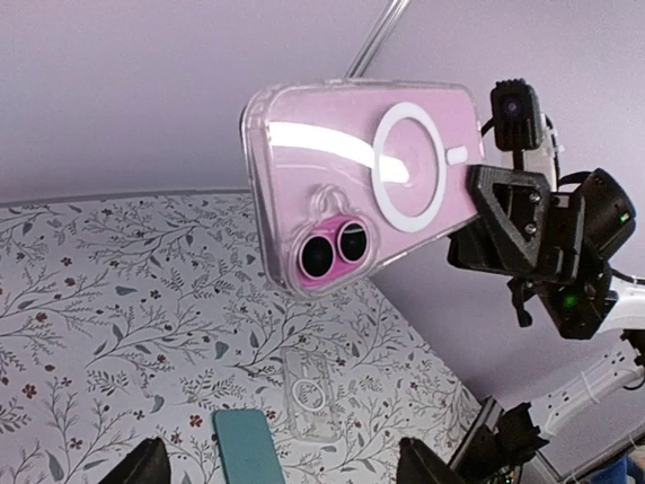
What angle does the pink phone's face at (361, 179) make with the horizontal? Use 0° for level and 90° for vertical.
50°

